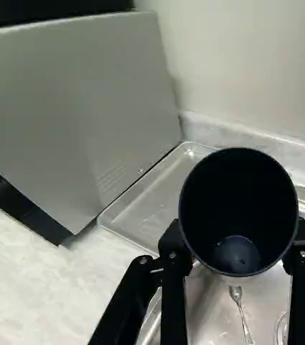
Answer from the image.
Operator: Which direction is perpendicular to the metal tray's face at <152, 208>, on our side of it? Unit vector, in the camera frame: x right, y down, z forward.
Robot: x=-0.26, y=-0.72, z=-0.65
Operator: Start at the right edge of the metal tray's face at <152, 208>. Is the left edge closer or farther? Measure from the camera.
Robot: Farther.
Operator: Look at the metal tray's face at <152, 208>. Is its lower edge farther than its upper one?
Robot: No.
